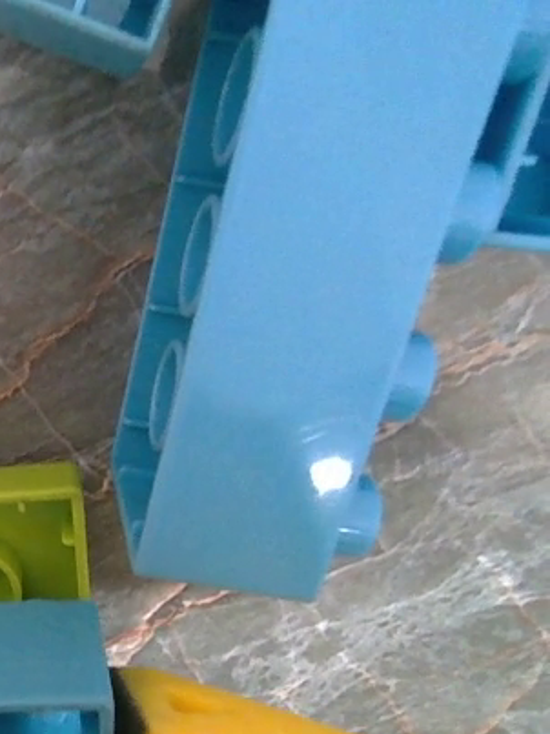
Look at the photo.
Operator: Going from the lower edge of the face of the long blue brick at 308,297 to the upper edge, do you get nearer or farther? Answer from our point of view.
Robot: nearer
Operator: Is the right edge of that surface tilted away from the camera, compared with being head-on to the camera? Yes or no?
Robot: yes
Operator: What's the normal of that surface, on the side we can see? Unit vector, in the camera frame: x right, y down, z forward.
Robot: (0.24, 0.26, -0.94)
